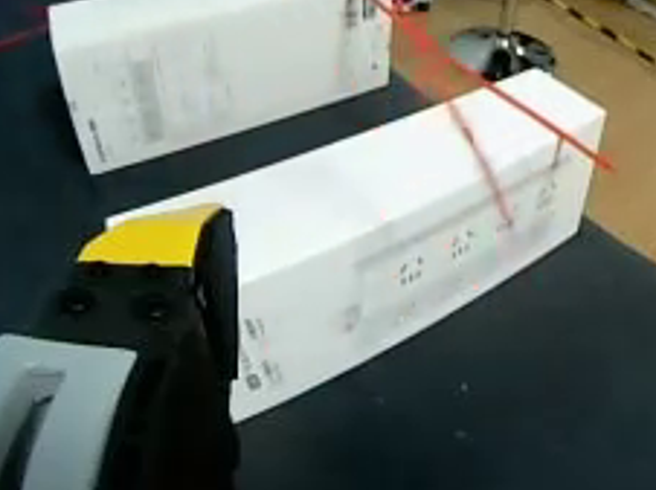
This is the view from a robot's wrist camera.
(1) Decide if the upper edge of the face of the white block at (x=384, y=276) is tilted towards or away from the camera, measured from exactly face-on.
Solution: towards
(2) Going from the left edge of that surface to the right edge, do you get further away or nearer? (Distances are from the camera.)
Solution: further away
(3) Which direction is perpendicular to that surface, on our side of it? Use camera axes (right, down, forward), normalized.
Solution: (0.49, 0.63, -0.60)
